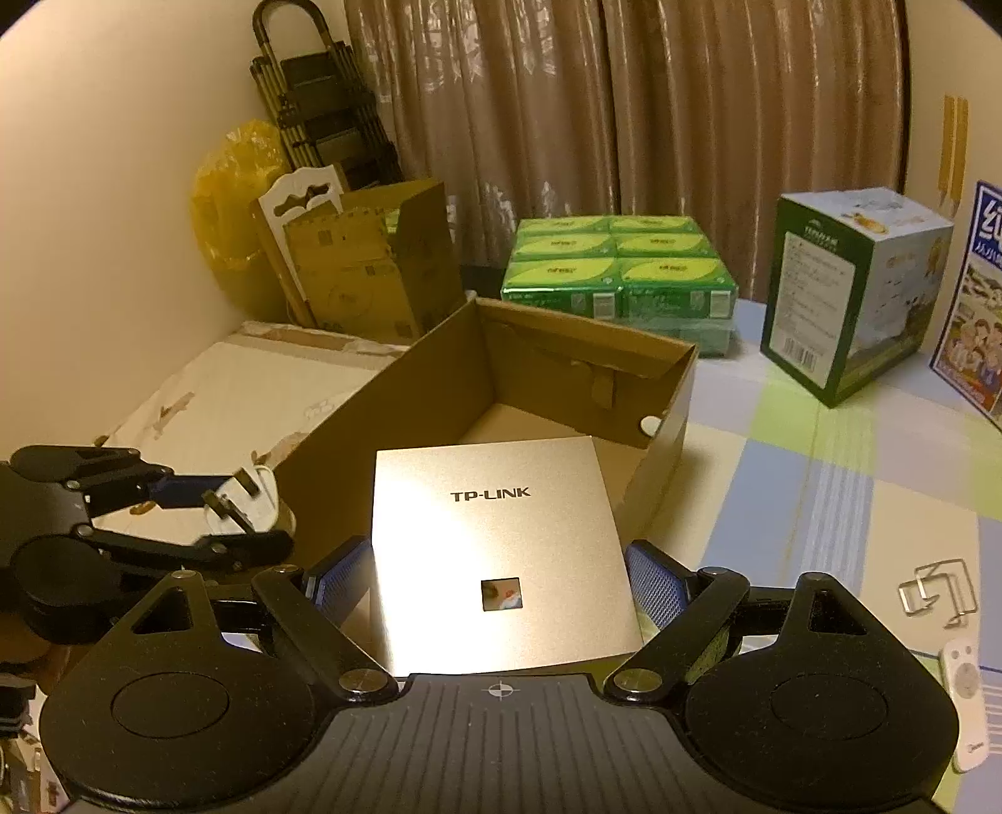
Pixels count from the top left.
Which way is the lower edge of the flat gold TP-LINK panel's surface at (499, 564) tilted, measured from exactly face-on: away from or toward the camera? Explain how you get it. Normal (right, down, forward): (0.02, -0.69, -0.73)
Result: Toward the camera.
